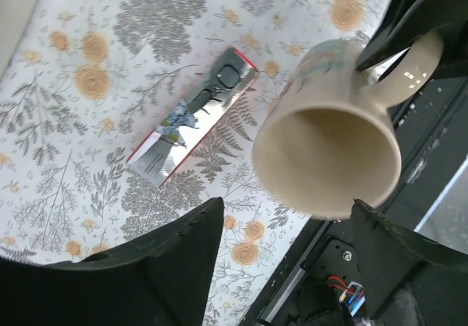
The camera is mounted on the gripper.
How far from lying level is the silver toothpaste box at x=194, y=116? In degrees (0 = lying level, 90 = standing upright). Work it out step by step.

Ends: lower x=142, y=177; upper x=245, y=57
Axis, upper to lower (right, down, forward): (-0.65, 0.73, 0.24)
Up: (-0.09, 0.25, -0.96)
Result: 0 degrees.

